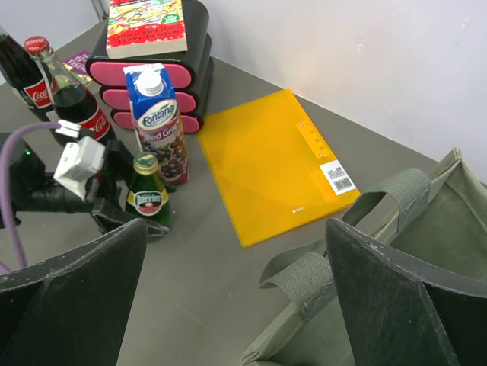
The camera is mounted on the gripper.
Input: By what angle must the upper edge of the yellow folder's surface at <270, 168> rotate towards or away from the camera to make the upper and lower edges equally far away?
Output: Turn it 33 deg towards the camera.
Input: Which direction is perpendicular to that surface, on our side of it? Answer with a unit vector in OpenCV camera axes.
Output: x=-0.07, y=-0.50, z=-0.86
